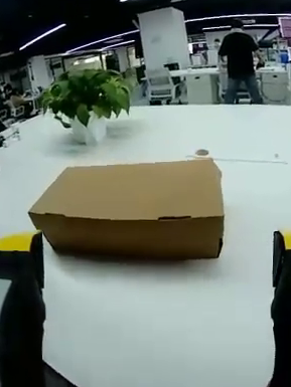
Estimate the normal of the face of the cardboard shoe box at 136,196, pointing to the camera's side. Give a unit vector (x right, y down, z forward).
[-0.17, -0.80, -0.57]
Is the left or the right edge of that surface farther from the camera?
left
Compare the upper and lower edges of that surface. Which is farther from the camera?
upper
